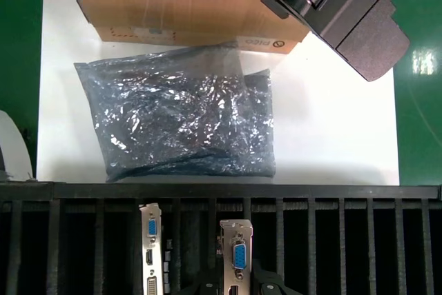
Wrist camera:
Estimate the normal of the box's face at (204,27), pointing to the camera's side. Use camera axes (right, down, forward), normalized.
(0.01, 0.99, -0.10)

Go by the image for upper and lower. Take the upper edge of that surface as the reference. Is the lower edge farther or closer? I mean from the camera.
Farther

